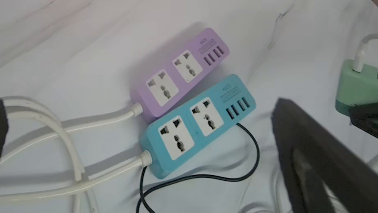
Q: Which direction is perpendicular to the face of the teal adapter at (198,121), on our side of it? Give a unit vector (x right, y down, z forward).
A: (0.41, -0.23, -0.88)
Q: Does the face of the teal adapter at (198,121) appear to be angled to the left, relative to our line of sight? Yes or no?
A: no
